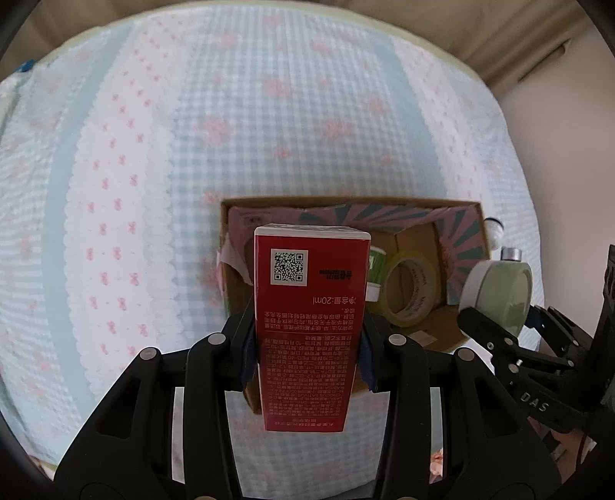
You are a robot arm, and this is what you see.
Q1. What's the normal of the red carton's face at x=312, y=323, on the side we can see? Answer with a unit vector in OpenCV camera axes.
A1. [0.03, 0.11, -0.99]

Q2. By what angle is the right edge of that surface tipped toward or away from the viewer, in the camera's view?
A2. away by 3 degrees

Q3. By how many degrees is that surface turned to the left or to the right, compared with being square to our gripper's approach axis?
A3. right by 1 degree

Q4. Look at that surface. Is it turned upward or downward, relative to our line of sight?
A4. down

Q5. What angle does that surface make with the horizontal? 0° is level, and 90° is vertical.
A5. 17 degrees

